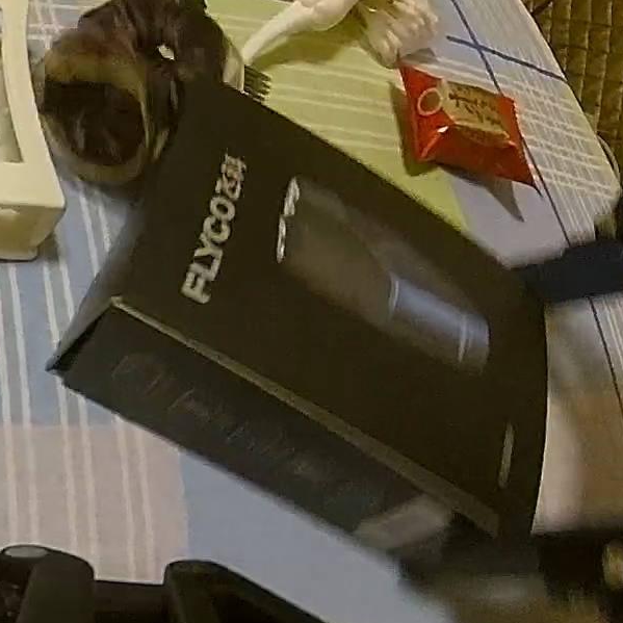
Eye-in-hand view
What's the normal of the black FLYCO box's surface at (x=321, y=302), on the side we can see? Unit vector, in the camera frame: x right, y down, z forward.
[0.50, -0.45, -0.74]

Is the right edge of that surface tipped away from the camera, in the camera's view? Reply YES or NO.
YES

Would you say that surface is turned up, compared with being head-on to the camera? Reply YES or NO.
YES

